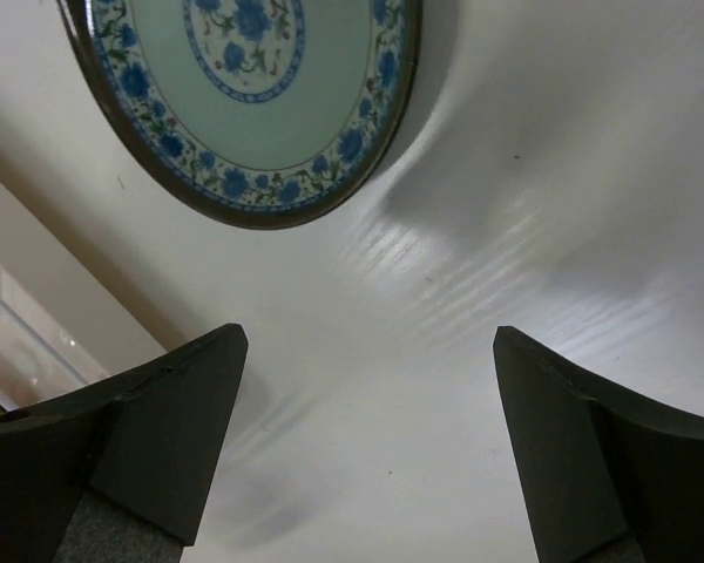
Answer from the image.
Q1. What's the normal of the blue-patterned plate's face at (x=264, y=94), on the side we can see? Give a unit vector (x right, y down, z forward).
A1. [-0.48, 0.40, -0.78]

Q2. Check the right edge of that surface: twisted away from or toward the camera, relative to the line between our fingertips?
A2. Toward.

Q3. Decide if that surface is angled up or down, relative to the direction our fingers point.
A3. Up.

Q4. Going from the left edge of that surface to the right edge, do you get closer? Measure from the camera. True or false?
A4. True.

